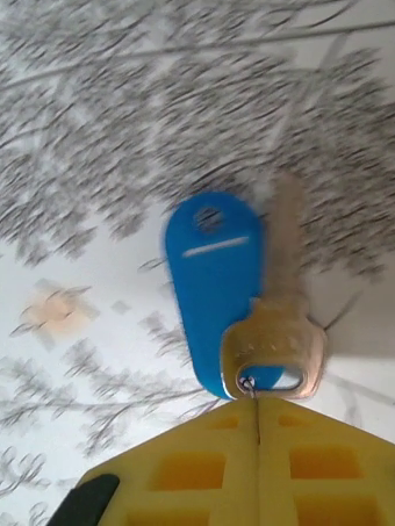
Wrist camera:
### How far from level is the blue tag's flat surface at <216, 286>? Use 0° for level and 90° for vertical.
5°

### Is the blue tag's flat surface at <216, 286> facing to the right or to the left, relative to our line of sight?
Left

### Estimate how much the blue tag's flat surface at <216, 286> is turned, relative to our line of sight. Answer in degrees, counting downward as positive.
16

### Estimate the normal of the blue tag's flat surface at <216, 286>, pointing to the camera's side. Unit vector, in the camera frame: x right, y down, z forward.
[-0.22, 0.23, -0.95]

